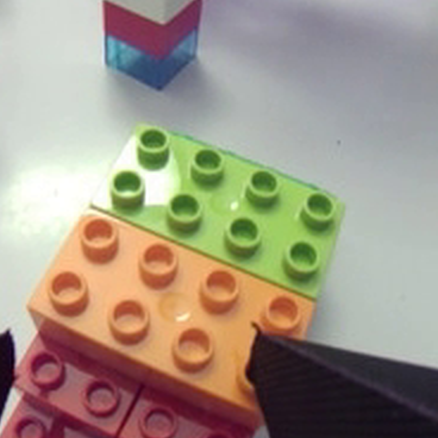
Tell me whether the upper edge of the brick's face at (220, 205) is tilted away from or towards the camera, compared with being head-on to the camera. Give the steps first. Normal (right, down, forward): x=0.16, y=-0.50, z=-0.85
Result: Away
